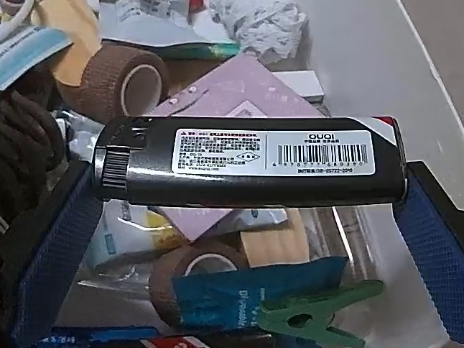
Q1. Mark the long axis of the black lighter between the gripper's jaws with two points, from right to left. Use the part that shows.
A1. column 407, row 161 and column 90, row 159

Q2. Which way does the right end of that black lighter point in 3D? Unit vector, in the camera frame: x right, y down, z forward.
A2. [1.00, 0.01, -0.07]

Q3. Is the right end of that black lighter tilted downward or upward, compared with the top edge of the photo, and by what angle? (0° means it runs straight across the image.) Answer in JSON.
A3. {"direction": "none", "degrees": 0}

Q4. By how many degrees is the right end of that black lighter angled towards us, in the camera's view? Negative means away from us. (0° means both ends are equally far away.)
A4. 2

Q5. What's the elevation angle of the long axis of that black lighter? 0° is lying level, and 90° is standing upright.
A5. 10 degrees

